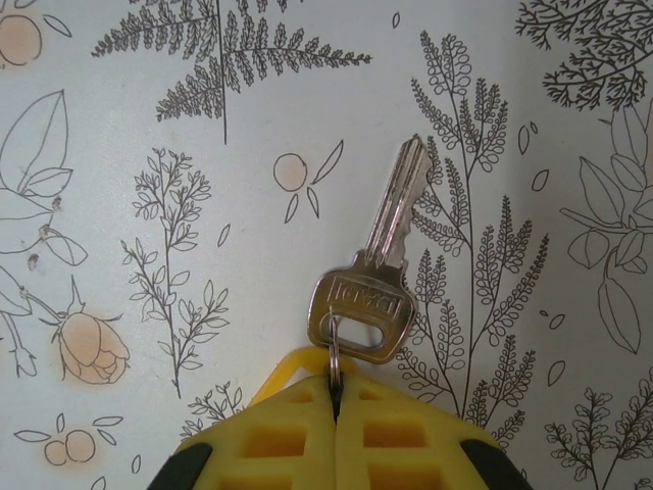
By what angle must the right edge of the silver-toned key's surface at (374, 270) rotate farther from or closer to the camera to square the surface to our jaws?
0 degrees.

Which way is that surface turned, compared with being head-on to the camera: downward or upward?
Down.

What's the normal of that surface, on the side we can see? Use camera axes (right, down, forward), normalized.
x=-0.01, y=0.11, z=-0.99

